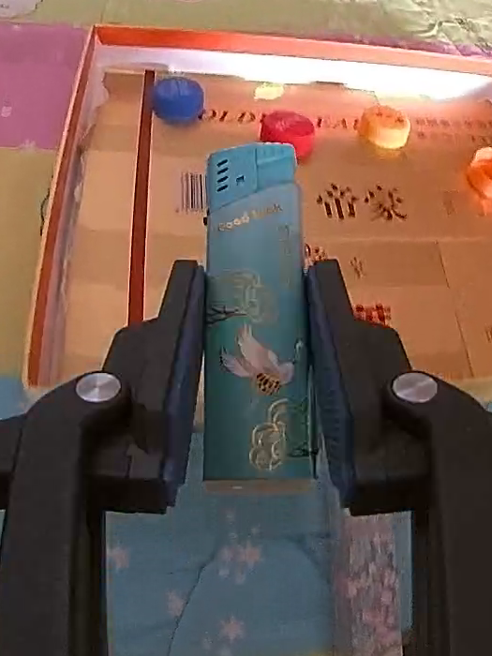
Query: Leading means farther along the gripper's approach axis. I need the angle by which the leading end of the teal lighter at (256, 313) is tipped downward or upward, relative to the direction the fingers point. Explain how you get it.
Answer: Ends: upper (254, 142); lower (257, 482)
Axis, lower to upper (right, down, forward): (0.00, -0.95, 0.32)
Fingers: (0.01, -0.58, 0.82)
Result: 36 degrees up
